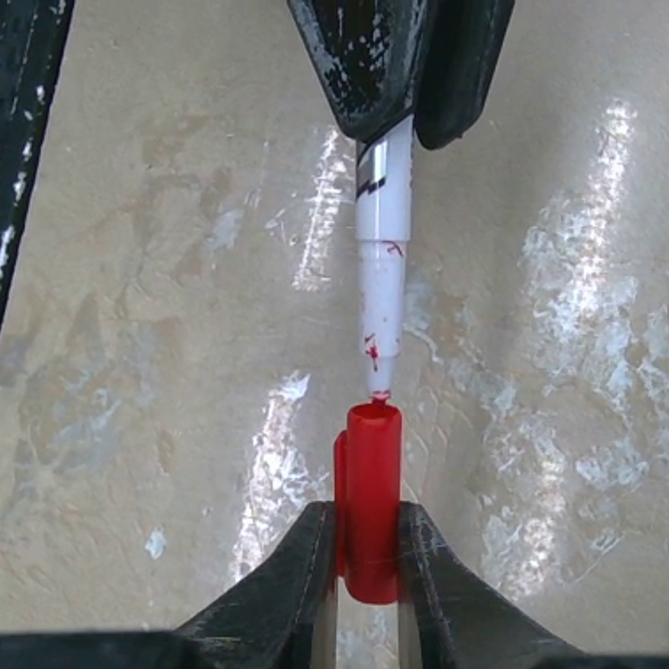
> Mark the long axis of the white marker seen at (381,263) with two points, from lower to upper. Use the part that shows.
(380,399) and (383,116)
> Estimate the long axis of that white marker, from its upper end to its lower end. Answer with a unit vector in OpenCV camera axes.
[0.01, 0.98, 0.20]
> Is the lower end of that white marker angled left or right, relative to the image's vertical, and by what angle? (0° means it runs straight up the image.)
left by 1°
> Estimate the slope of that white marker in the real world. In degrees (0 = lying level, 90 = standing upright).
23°
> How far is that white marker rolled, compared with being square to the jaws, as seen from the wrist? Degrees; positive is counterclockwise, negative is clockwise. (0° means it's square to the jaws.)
0
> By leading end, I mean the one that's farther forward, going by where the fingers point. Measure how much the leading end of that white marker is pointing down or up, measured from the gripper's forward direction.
up by 60°
